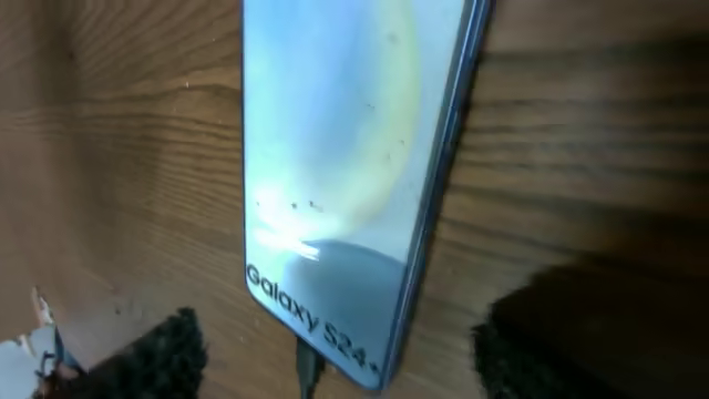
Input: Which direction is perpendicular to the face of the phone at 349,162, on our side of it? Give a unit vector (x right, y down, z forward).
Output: x=-0.61, y=0.28, z=-0.74
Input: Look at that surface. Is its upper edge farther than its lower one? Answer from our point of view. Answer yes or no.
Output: no
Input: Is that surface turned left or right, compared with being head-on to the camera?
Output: left
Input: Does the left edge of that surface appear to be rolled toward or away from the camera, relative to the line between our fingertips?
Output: away
